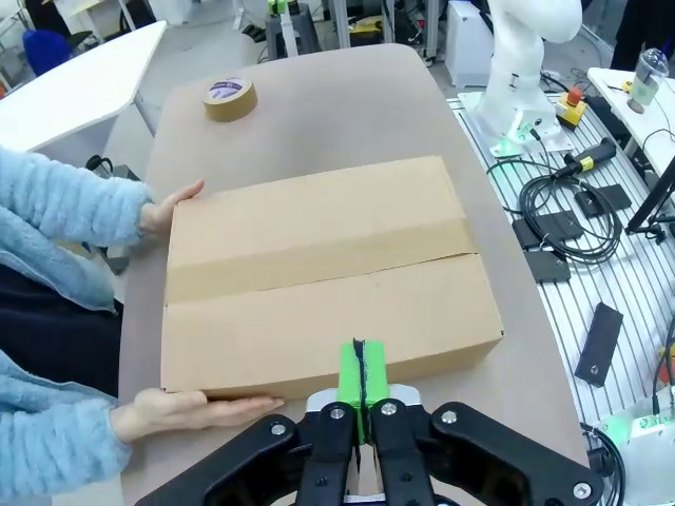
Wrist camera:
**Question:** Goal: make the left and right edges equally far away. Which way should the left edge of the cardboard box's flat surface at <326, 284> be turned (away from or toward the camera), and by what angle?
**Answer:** turn it 7° toward the camera

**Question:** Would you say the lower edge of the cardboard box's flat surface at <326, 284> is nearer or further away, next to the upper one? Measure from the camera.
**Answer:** nearer

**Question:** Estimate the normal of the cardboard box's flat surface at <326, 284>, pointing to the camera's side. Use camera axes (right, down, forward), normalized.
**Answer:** [-0.09, -0.50, -0.86]

